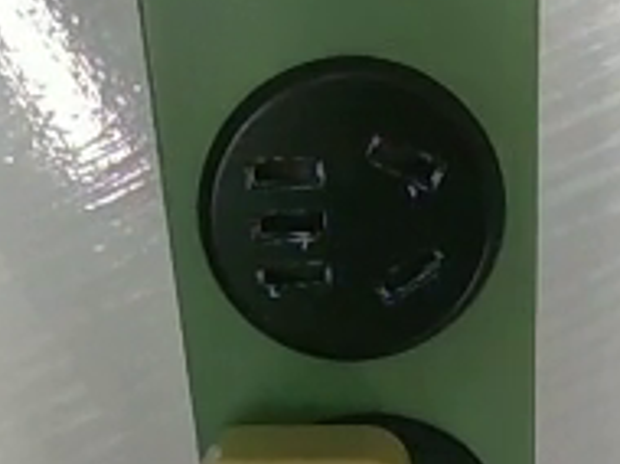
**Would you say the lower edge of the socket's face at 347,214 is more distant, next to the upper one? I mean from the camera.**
Yes

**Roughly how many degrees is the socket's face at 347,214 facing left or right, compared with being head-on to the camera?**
0°

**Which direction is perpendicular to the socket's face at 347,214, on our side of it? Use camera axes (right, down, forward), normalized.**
[-0.03, 0.28, -0.96]

